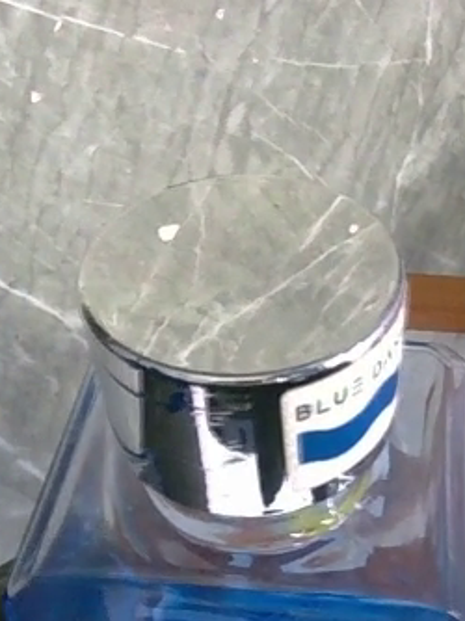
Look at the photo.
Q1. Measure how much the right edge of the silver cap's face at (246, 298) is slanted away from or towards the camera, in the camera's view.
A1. 1° towards

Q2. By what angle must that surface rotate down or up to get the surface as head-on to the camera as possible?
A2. turn it 45° down

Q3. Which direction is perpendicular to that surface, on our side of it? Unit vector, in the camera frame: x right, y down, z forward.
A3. [-0.03, -0.70, -0.71]

